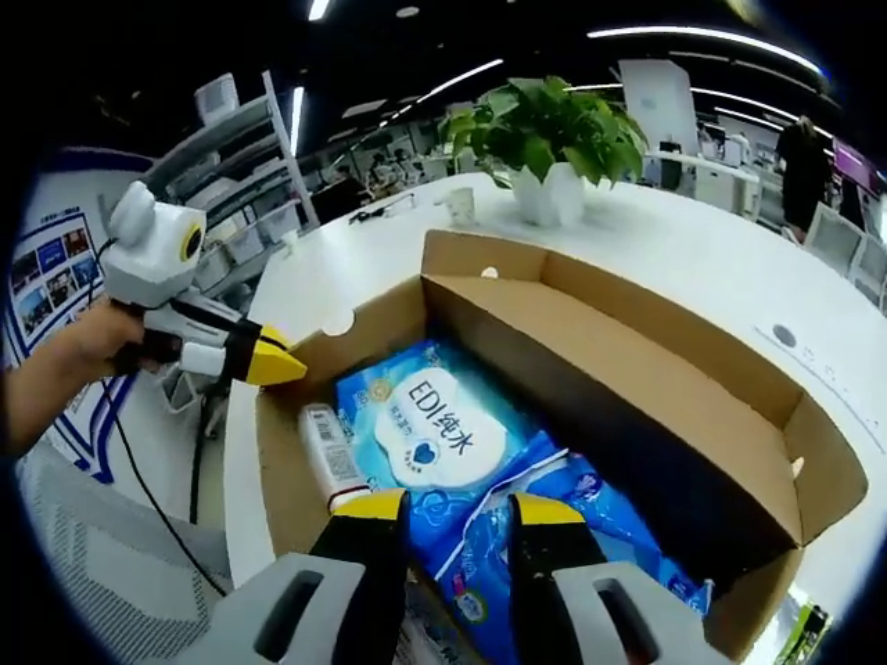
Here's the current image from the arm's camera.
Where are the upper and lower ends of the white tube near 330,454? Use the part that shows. 311,404 and 352,504
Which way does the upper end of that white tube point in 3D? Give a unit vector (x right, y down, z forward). x=-0.53, y=-0.51, z=0.67
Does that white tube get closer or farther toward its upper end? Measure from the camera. Farther
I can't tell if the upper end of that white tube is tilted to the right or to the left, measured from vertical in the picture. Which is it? To the left
